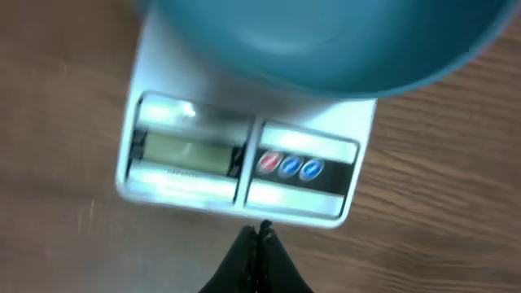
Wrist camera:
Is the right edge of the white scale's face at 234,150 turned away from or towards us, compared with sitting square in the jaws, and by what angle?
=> 8° away
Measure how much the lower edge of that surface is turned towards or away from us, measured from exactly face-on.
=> 8° away
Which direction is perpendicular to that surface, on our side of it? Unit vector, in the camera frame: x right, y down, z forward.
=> (0.14, 0.13, -0.98)
